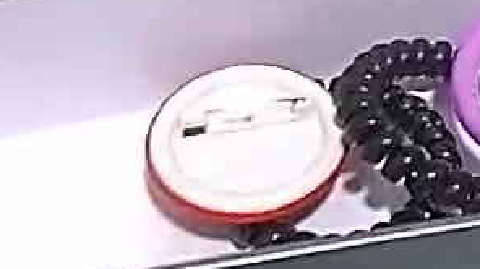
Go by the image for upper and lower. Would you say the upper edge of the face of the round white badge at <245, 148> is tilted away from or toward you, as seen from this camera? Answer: Away.
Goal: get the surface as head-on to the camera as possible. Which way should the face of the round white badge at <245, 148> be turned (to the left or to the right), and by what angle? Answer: Turn it right by 4 deg.
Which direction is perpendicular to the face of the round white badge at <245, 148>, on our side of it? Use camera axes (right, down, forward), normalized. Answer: (-0.05, -0.69, -0.73)
